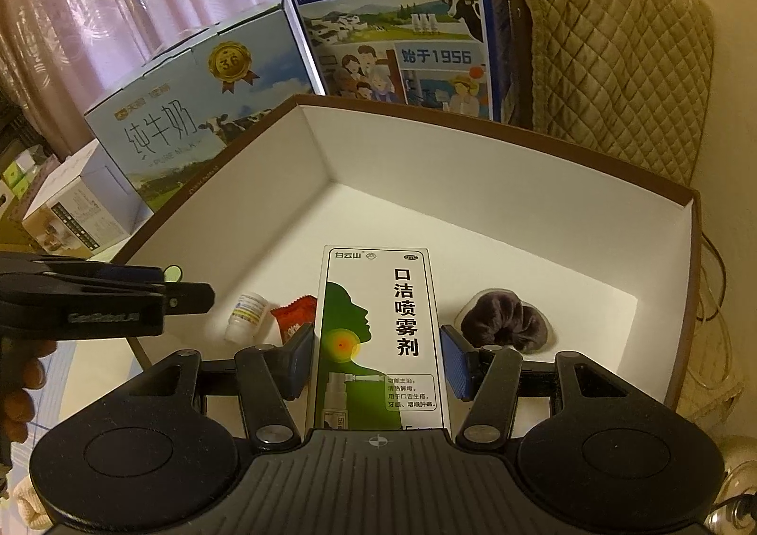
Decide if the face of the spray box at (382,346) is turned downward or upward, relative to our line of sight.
Up.

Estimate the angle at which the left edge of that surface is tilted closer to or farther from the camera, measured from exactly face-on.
Closer by 1°.

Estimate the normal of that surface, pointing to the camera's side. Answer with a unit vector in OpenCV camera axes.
(0.00, -0.65, -0.76)

